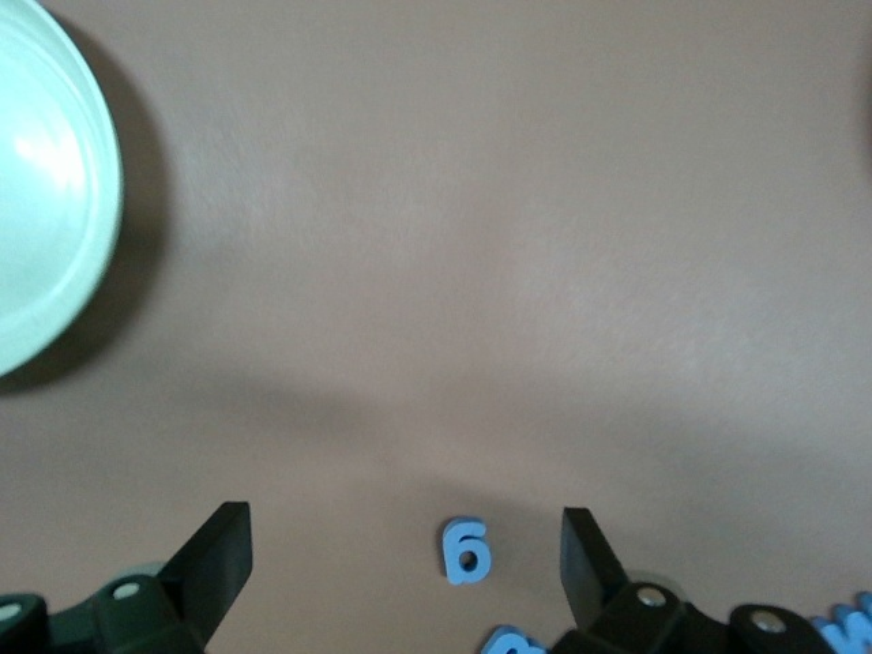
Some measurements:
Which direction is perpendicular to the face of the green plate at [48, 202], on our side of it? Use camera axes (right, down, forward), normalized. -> [-0.02, 0.04, -1.00]
